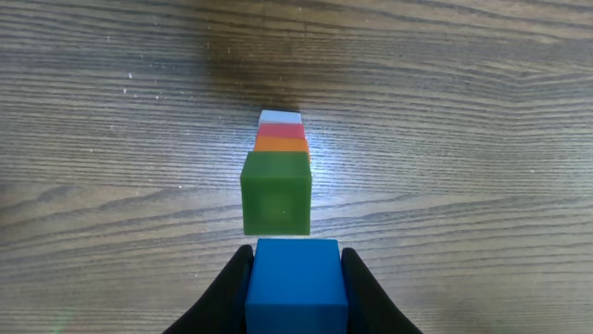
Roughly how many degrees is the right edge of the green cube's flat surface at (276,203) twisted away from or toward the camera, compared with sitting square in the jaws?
3 degrees away.
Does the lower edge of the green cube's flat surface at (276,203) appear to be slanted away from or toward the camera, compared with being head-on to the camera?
Away.
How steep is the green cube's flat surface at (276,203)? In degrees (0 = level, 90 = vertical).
2 degrees.
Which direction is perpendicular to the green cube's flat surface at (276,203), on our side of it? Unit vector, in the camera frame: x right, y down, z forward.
[0.05, 0.33, -0.94]
